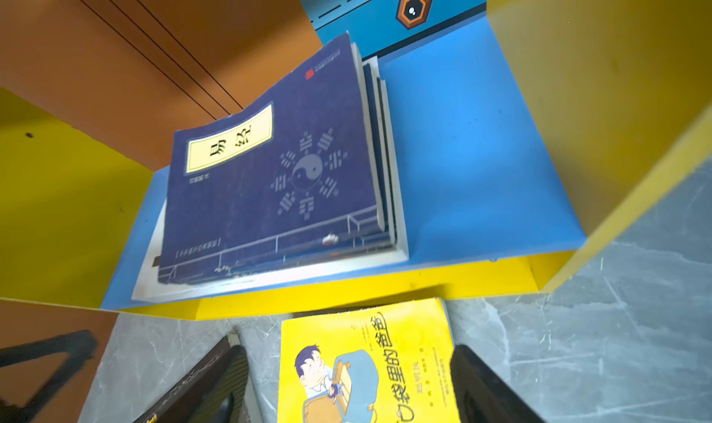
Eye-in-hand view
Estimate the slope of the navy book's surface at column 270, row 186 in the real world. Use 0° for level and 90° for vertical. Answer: 8 degrees
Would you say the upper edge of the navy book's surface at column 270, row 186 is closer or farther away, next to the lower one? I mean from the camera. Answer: farther away
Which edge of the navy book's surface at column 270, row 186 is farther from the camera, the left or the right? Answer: left
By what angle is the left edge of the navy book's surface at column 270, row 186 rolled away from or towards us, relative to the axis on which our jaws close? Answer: 27 degrees away
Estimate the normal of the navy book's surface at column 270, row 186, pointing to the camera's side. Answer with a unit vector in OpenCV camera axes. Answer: [-0.42, -0.31, -0.85]
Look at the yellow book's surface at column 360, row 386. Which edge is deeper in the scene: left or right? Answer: left
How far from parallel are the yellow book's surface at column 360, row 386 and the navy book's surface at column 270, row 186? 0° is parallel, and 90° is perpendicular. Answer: 4 degrees
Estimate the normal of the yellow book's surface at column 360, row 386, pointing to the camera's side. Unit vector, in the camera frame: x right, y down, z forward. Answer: [-0.42, -0.38, -0.83]
